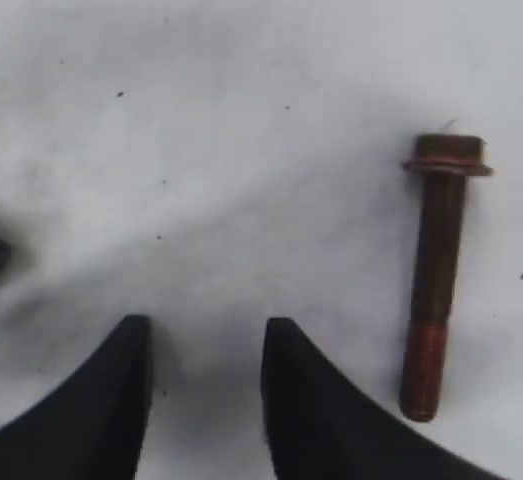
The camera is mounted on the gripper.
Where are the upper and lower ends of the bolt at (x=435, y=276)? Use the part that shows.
(x=452, y=134) and (x=417, y=421)
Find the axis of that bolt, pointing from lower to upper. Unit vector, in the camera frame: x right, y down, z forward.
[0.10, -0.99, -0.10]
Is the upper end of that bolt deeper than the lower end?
Nope
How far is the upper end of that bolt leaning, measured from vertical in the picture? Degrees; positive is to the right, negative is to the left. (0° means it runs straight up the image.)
7
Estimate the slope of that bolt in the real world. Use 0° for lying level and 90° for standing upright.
0 deg
